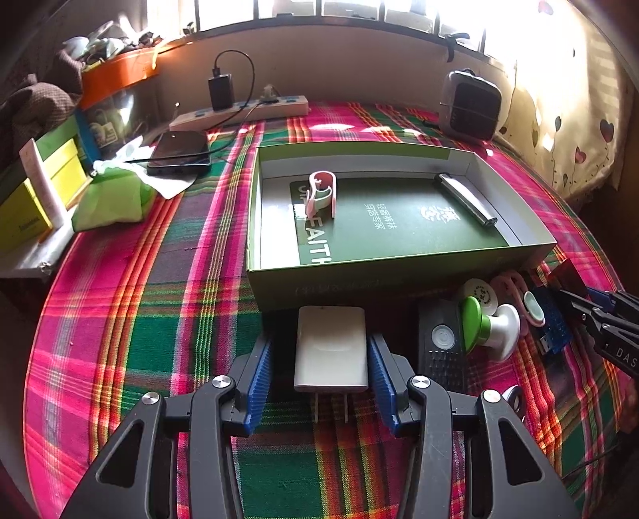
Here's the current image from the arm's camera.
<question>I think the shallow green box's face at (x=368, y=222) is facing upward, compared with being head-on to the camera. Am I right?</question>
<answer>yes</answer>
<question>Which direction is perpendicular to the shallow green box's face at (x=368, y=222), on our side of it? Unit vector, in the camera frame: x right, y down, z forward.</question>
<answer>[0.02, -0.65, -0.76]</answer>
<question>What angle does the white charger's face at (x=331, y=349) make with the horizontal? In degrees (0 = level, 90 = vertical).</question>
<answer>3°</answer>
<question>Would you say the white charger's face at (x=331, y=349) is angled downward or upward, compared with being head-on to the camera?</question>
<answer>up</answer>
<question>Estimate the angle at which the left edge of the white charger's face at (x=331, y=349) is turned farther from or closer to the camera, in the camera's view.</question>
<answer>4° closer</answer>
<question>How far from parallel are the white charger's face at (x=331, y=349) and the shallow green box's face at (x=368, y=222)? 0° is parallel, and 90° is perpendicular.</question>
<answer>4°</answer>
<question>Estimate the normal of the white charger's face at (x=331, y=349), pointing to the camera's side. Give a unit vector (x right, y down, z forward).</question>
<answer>[0.02, -0.70, -0.72]</answer>
